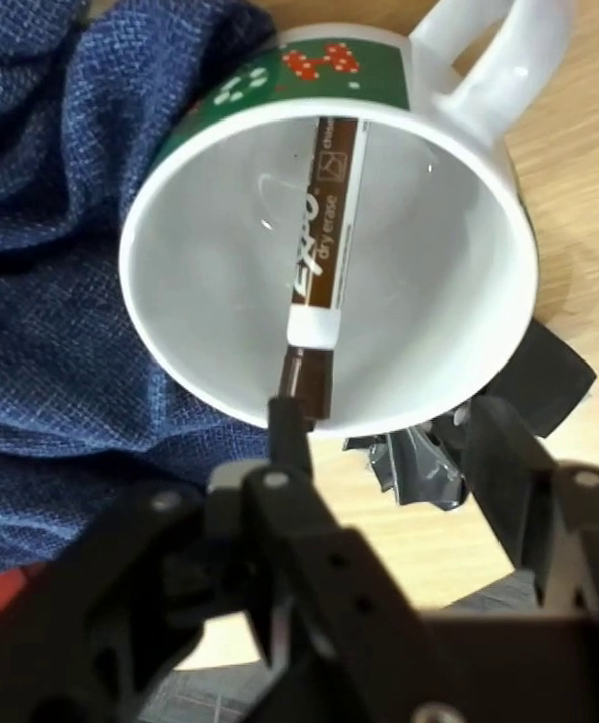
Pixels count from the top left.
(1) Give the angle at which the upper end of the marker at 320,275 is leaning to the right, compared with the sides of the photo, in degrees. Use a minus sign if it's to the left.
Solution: 7
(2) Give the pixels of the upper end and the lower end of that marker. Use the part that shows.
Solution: 340,117 and 302,425
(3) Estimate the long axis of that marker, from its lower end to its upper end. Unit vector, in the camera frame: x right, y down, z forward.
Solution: [0.12, -0.99, -0.07]
